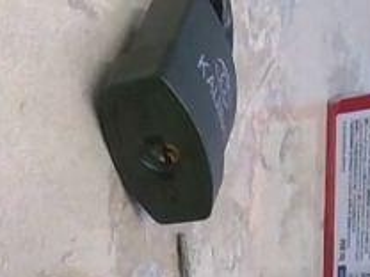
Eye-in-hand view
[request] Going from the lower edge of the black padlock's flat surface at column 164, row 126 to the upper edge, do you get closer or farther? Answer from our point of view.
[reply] closer
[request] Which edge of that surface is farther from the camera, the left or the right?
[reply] the left edge
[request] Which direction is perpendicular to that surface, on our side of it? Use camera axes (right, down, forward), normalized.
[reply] x=-0.21, y=0.62, z=-0.76
